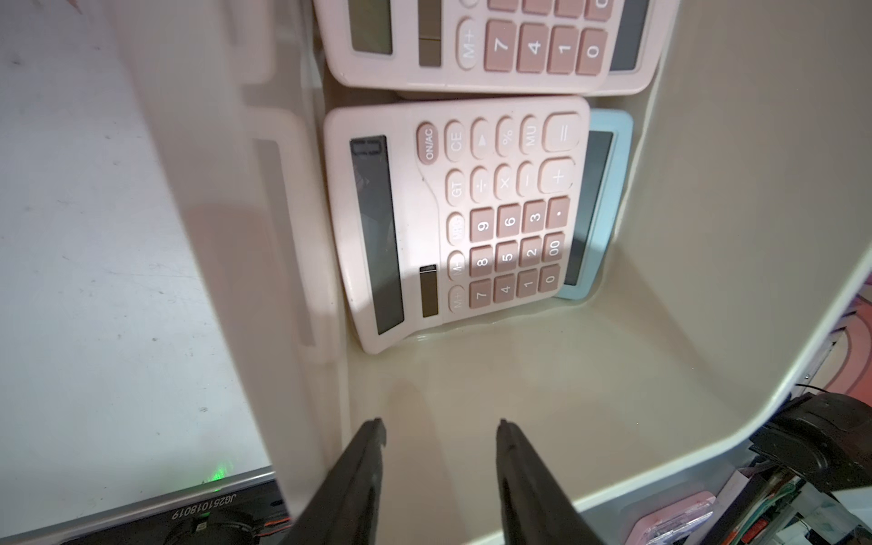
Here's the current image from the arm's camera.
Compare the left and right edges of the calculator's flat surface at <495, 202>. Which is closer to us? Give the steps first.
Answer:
Normal (right, down, forward): x=0.32, y=0.44, z=-0.84
Result: Left
